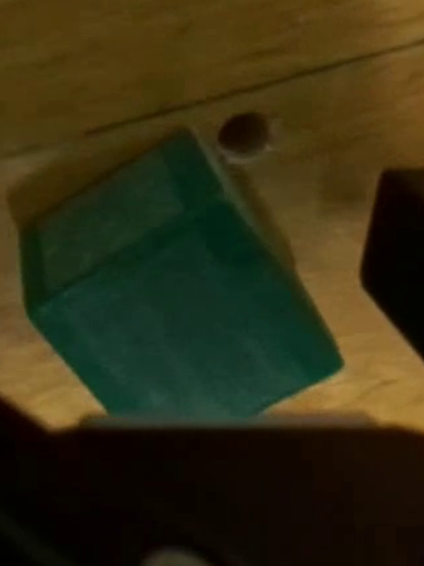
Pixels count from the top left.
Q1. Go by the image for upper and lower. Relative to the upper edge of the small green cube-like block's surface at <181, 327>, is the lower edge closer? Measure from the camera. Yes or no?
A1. no

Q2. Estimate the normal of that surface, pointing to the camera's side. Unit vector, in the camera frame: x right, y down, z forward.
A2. x=0.15, y=0.44, z=-0.89

